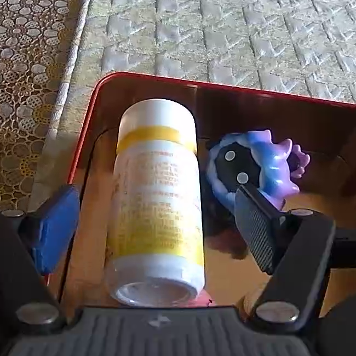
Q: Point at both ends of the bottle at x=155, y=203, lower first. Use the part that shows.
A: x=157, y=306 and x=153, y=99
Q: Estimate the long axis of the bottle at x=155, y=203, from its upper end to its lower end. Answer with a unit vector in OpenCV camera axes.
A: (0.05, 0.81, -0.58)
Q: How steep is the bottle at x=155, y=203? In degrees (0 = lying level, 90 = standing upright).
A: 5 deg
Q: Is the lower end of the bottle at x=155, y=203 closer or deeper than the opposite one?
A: closer
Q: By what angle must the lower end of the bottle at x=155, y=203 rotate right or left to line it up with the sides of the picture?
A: turn it 1 deg left
